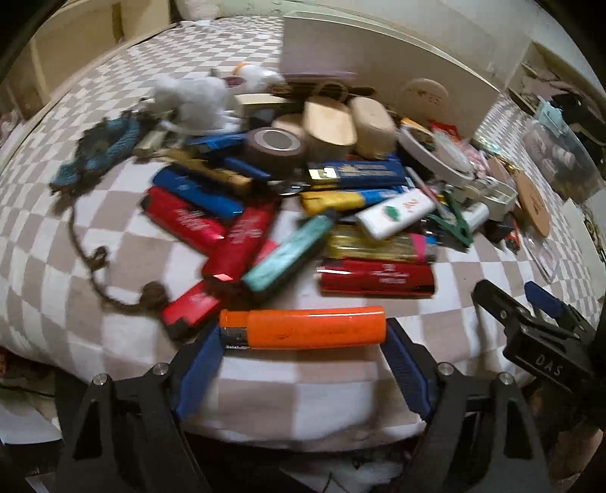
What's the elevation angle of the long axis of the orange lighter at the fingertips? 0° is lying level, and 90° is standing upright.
8 degrees
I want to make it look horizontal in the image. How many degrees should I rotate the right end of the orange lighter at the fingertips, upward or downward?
Turn it down by 2 degrees
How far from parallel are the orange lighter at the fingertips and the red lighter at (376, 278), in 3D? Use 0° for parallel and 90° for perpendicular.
9 degrees
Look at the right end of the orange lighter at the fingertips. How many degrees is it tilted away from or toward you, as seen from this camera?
Away by 1 degree
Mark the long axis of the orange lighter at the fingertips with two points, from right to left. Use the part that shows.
(385, 324) and (219, 329)
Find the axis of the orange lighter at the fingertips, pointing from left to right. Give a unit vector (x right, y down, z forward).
[1.00, -0.03, 0.02]
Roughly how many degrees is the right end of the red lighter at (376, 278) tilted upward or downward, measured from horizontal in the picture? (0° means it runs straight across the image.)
Down by 6 degrees
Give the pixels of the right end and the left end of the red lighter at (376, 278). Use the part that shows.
(435, 284) and (316, 272)
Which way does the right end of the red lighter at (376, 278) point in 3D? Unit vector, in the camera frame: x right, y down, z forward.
[0.99, 0.11, 0.06]
